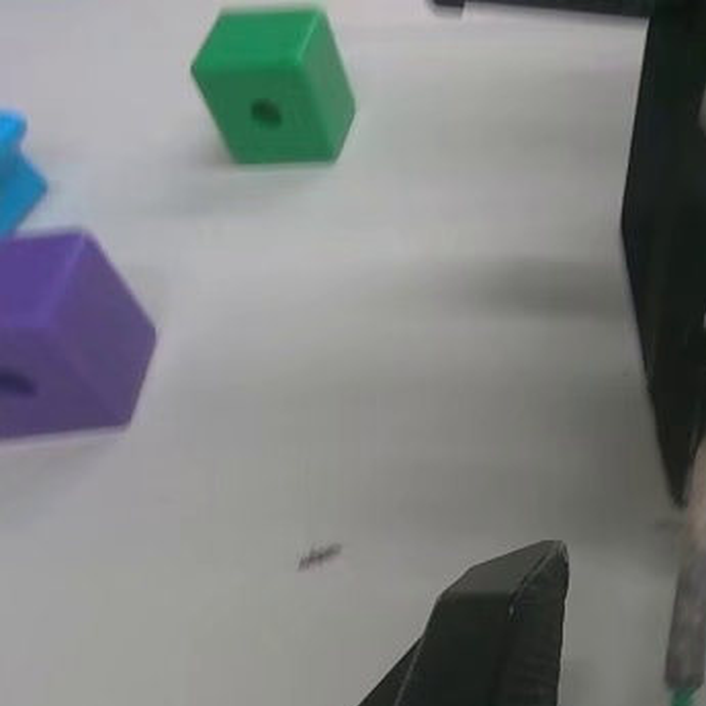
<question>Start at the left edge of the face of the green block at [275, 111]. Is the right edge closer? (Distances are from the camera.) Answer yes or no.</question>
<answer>yes</answer>
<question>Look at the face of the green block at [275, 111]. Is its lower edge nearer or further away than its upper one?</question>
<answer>further away</answer>
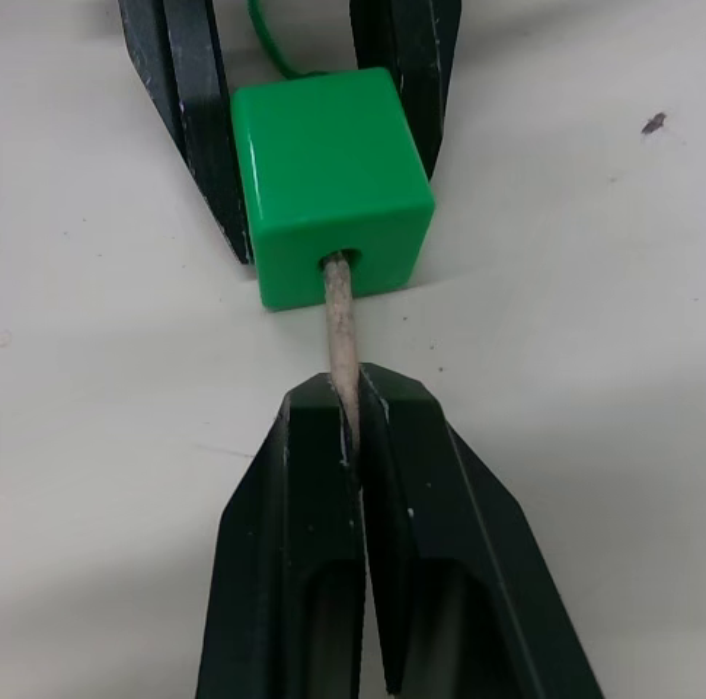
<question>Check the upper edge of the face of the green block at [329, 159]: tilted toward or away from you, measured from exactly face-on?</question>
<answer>away</answer>
